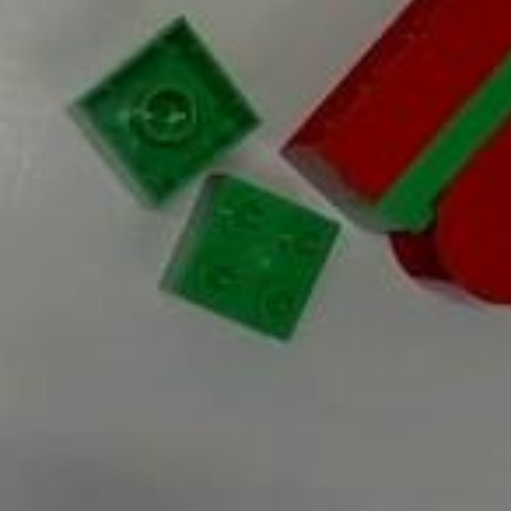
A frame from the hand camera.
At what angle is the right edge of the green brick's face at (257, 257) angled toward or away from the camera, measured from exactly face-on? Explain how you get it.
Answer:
Normal (right, down, forward): x=0.28, y=0.06, z=-0.96
Result: Away from the camera by 16 deg
